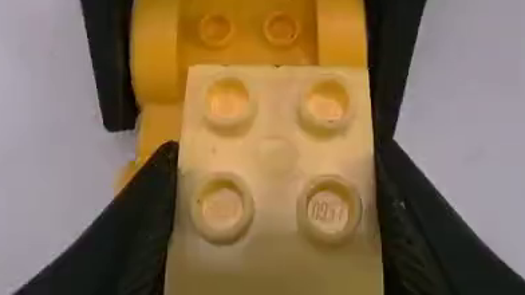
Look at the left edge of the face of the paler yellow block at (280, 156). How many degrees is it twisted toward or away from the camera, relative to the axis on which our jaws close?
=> 0°
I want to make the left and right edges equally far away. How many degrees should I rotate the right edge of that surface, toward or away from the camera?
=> 0°
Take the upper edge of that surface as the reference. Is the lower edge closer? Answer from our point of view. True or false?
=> true
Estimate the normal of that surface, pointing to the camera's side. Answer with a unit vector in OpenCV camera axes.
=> x=-0.03, y=-0.19, z=-0.98
